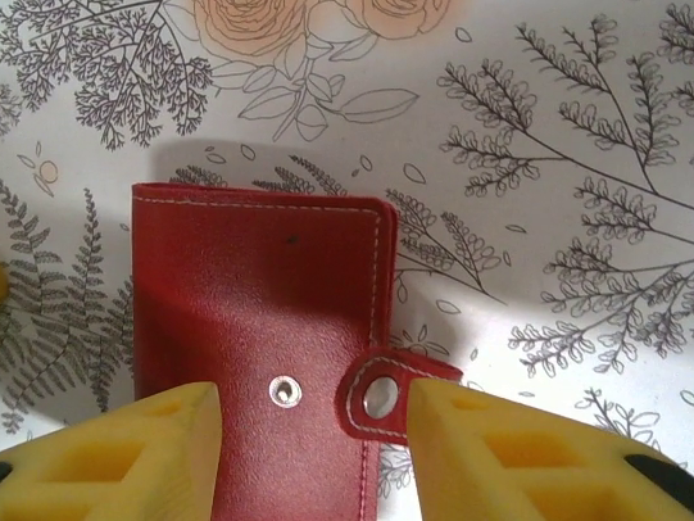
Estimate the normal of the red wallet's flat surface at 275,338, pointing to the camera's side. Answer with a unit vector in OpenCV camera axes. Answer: [-0.15, 0.23, -0.96]
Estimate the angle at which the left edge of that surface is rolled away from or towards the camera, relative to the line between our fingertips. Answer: 13° away
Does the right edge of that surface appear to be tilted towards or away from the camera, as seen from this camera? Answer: Towards
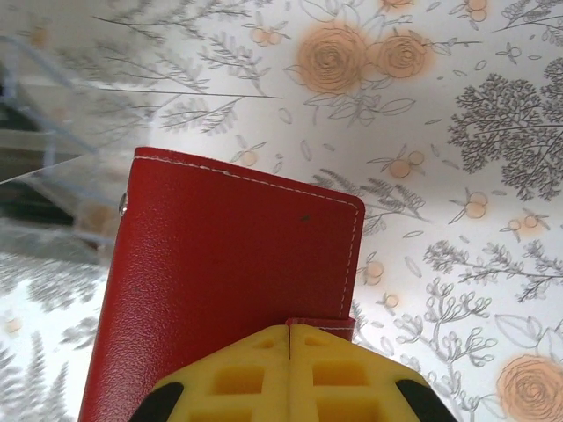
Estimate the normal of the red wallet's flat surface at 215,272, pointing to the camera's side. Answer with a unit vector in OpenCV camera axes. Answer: [0.14, 0.02, -0.99]
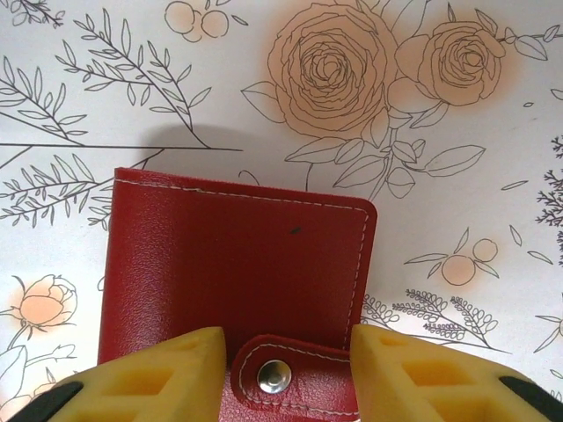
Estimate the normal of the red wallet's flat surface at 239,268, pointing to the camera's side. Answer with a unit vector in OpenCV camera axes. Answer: [0.05, 0.08, -1.00]
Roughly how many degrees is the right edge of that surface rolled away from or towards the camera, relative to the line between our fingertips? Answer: 3° away
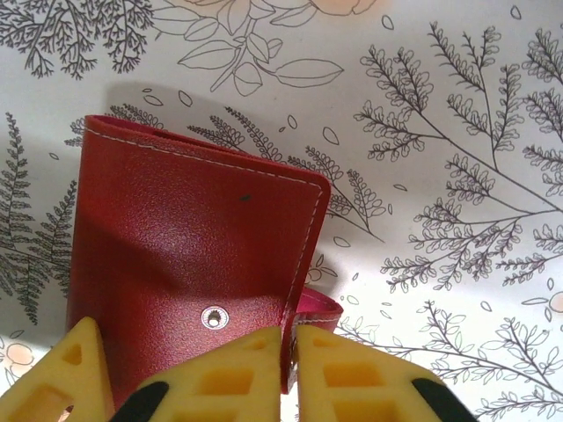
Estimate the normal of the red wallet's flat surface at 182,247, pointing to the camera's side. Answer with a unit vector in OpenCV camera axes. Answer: [0.04, 0.27, -0.96]
